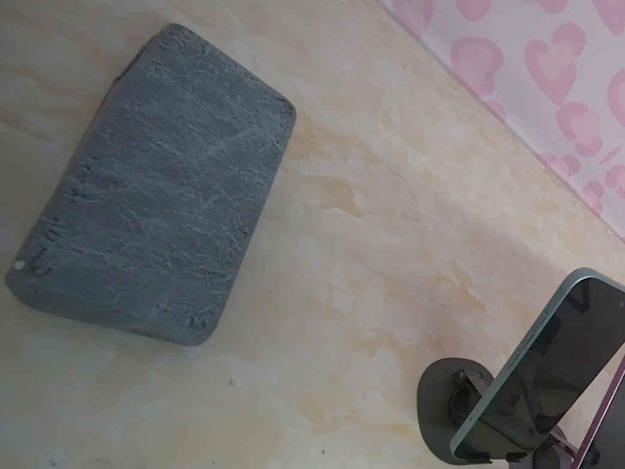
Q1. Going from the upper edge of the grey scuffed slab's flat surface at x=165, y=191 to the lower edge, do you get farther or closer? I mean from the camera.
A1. Closer

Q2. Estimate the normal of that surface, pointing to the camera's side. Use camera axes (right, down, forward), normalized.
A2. x=0.40, y=-0.42, z=-0.81

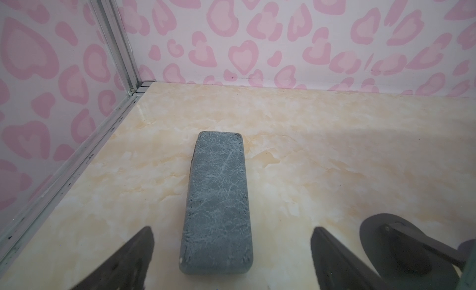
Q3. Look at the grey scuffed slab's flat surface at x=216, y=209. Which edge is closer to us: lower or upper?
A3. Lower

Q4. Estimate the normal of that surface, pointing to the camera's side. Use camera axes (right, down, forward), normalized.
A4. x=0.15, y=-0.68, z=-0.71

